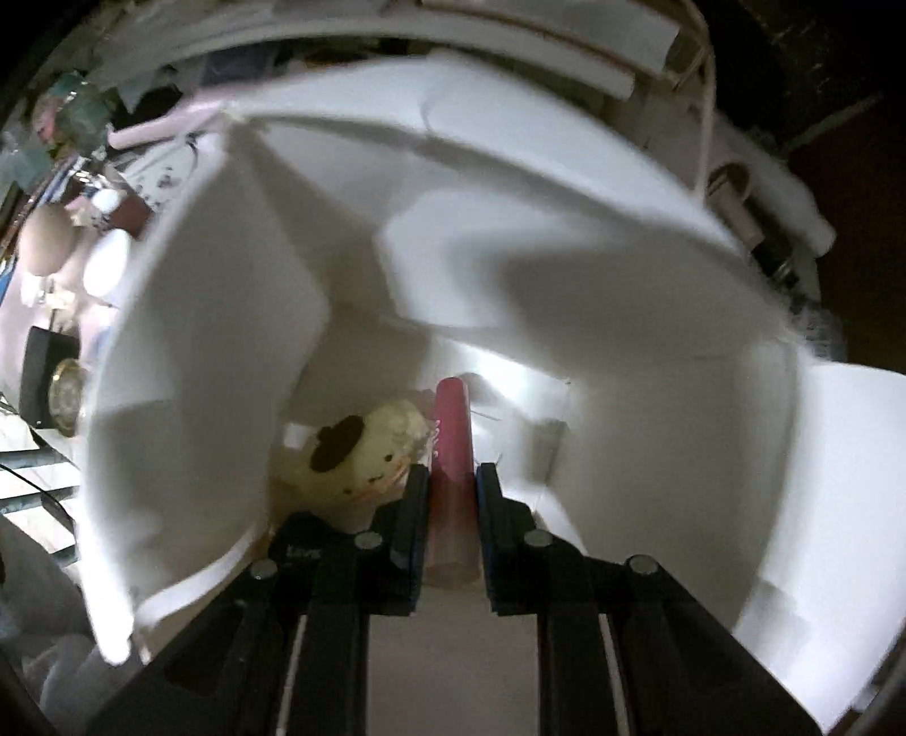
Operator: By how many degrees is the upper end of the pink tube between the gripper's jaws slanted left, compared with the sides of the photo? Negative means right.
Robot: -1
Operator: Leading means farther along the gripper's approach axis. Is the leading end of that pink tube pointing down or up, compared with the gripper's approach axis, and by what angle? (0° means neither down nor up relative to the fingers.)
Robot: up by 21 degrees
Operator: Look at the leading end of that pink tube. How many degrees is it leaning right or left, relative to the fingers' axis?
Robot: right by 1 degree
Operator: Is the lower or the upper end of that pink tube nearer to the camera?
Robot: the lower end
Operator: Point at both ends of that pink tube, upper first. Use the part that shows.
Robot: 455,377 and 453,588
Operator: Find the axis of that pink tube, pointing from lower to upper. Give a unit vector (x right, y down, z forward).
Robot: [0.01, -0.55, 0.84]
